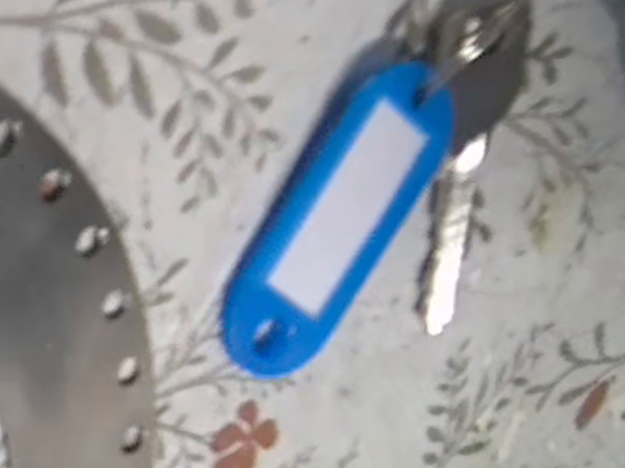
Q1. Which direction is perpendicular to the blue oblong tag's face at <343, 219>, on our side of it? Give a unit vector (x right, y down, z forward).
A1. [0.73, 0.30, -0.61]

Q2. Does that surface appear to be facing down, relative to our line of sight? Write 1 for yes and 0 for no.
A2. 1

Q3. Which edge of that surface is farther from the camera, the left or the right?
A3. Right.

